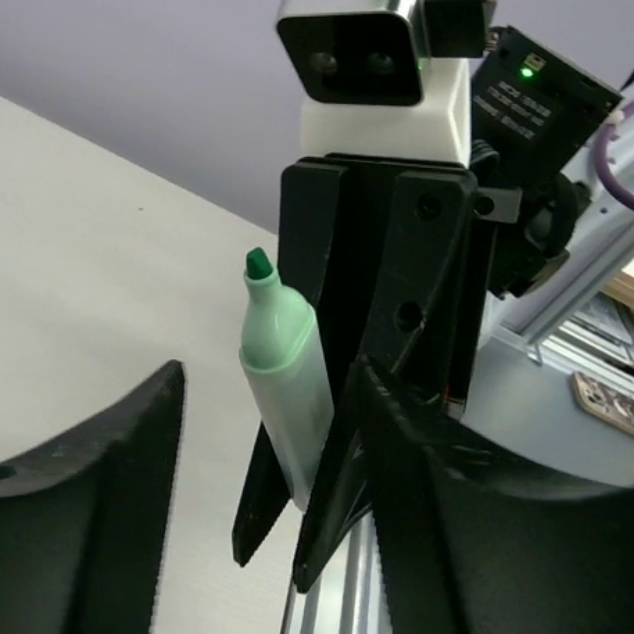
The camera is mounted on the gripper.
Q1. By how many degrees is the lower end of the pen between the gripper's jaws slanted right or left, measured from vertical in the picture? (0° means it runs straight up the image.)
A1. 11° right

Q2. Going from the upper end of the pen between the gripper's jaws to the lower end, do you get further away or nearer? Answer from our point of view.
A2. further away

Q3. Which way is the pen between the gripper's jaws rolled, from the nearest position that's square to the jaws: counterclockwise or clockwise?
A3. counterclockwise

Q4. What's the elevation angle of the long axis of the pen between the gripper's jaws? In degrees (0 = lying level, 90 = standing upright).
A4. 57°

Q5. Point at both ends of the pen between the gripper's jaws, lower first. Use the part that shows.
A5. 313,510 and 260,247

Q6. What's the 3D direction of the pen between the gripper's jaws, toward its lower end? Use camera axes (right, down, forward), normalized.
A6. [0.11, 0.77, 0.63]

